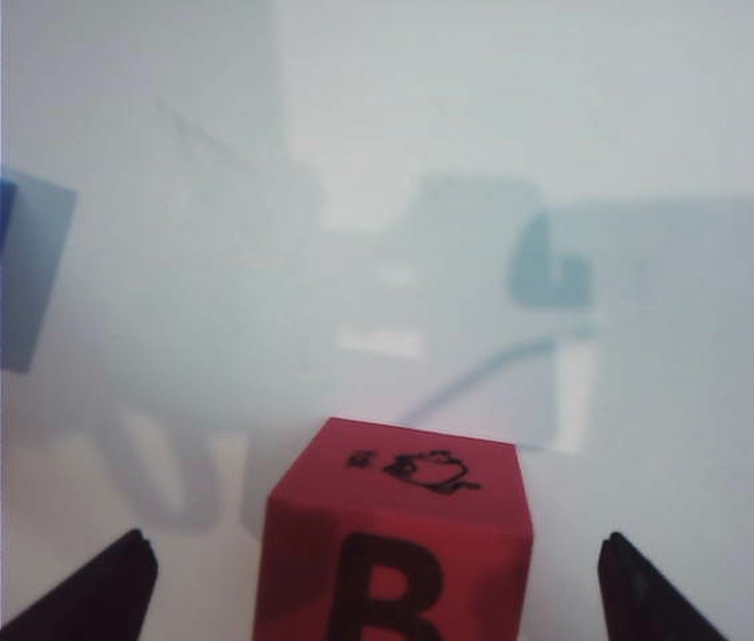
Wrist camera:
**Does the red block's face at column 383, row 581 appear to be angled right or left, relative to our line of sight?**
Left.

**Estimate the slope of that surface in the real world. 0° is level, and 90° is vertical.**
2 degrees.

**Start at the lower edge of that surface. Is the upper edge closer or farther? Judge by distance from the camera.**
Closer.

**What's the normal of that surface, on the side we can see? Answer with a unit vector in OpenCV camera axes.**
x=-0.15, y=0.12, z=-0.98

